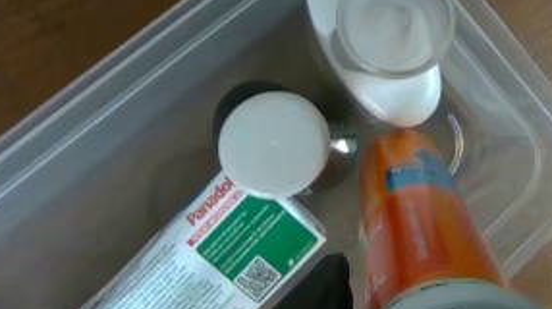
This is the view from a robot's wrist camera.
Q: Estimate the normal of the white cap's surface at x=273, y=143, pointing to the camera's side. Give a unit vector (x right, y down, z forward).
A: [-0.12, 0.00, -0.99]
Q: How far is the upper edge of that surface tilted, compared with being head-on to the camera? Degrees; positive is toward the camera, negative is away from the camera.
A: -1
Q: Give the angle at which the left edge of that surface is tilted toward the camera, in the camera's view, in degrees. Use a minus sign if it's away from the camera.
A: -7
